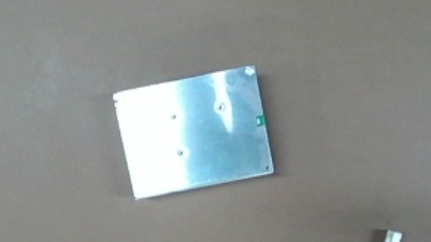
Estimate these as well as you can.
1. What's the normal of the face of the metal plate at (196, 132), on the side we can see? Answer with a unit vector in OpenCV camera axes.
x=0.00, y=-0.02, z=-1.00
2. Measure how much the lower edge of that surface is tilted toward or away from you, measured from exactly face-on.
0 degrees
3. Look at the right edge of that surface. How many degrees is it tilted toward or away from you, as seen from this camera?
2 degrees toward
